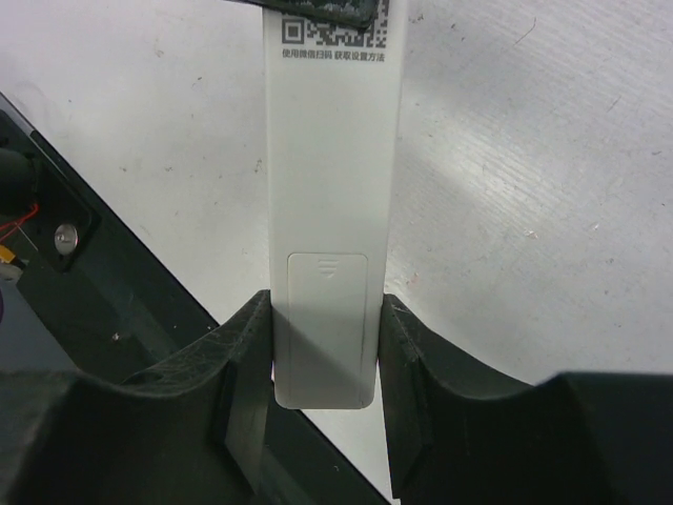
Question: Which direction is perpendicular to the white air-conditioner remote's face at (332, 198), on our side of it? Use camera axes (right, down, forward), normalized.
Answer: x=0.07, y=0.37, z=-0.93

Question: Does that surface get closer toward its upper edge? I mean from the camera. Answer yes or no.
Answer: Yes

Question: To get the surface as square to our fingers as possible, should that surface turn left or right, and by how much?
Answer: Turn it 4° left

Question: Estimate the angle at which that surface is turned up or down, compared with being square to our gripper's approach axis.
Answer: 28° up

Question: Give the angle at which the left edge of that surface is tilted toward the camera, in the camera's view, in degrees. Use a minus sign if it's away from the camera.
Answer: 3

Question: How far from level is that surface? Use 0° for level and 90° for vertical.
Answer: 34°

